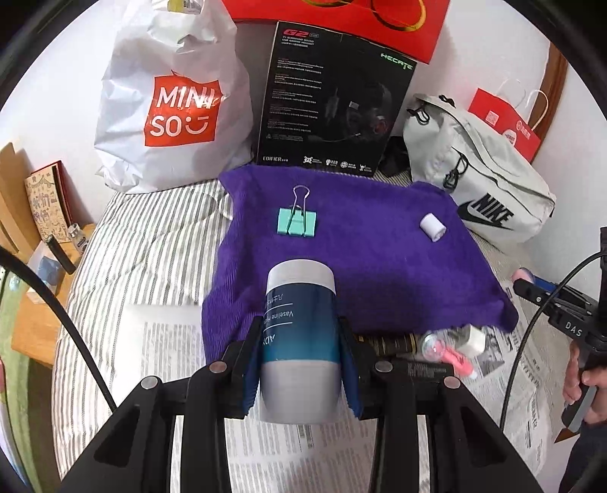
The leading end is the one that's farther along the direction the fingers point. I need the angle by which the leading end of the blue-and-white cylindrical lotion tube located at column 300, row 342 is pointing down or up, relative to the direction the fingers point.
44 degrees up
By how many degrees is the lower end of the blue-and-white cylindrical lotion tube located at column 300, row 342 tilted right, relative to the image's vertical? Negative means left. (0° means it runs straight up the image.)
-3
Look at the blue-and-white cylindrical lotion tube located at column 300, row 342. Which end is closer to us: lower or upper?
lower
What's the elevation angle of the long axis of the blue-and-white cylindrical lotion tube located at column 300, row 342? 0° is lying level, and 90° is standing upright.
7 degrees
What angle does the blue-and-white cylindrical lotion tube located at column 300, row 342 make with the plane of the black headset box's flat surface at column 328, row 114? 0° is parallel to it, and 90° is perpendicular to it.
77 degrees
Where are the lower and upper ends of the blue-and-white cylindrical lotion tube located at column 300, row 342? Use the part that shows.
column 295, row 424 and column 304, row 259
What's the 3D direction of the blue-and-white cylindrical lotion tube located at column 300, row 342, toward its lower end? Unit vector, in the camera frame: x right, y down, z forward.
[-0.04, 0.82, -0.57]
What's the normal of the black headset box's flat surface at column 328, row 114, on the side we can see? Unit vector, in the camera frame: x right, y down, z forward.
[0.16, 0.75, -0.64]
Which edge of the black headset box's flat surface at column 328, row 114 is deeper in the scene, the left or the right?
right
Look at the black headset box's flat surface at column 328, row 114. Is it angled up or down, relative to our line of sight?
down
